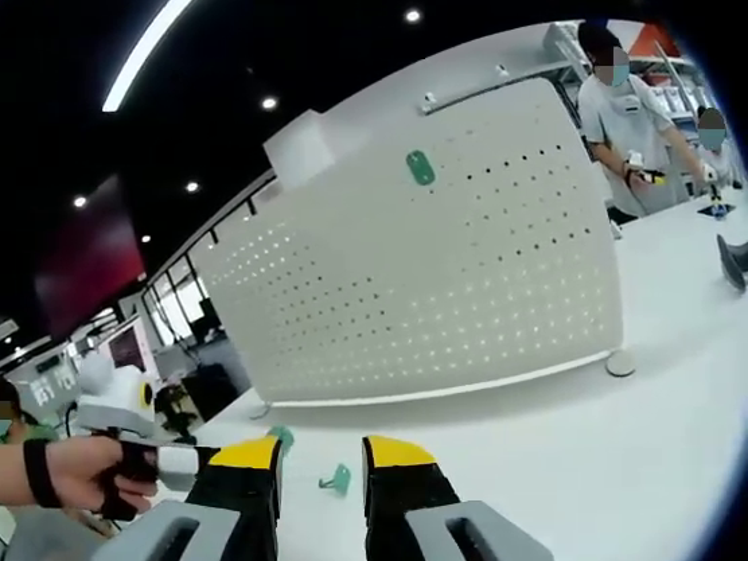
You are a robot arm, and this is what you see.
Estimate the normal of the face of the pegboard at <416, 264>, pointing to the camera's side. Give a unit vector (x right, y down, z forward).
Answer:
[-0.34, 0.27, -0.90]
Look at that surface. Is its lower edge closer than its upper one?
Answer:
nope
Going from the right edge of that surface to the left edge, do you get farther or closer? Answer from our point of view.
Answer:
farther
